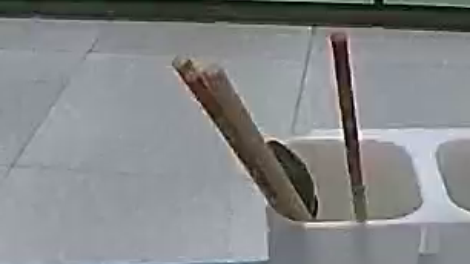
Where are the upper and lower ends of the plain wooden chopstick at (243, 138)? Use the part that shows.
(187, 51) and (301, 224)
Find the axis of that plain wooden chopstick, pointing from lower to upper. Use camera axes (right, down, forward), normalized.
[-0.40, -0.60, -0.69]
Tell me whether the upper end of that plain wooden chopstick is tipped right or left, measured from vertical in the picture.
Left
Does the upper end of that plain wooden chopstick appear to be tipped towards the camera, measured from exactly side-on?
Yes
